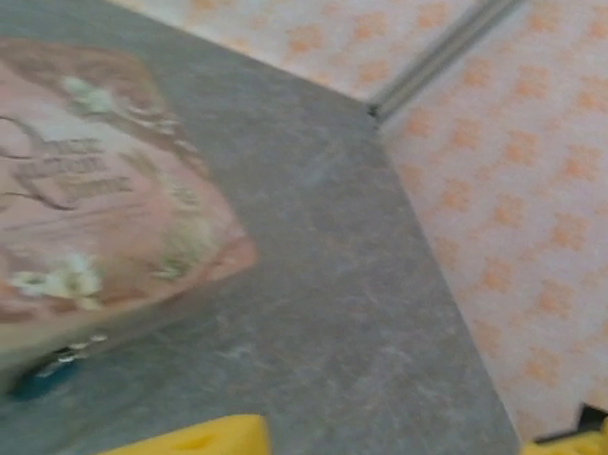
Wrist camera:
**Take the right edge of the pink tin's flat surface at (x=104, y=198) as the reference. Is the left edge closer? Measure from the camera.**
Yes.

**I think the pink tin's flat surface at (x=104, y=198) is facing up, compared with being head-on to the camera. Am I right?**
Yes.

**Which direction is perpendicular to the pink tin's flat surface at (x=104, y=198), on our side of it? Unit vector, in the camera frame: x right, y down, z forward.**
(0.61, -0.52, -0.60)

